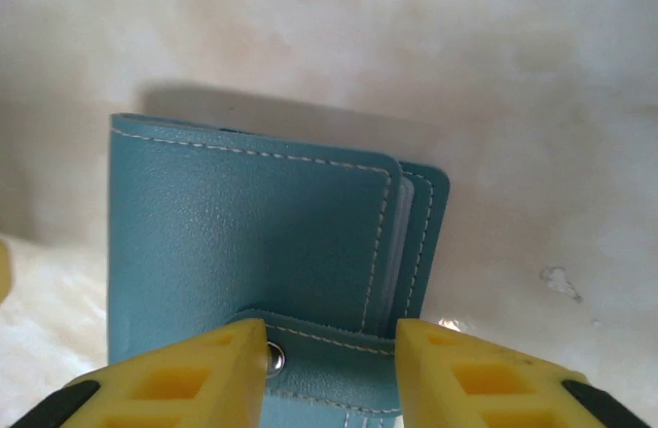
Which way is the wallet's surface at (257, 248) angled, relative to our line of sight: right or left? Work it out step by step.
Normal (right, down, forward): x=-0.15, y=0.25, z=-0.96
Result: Left.
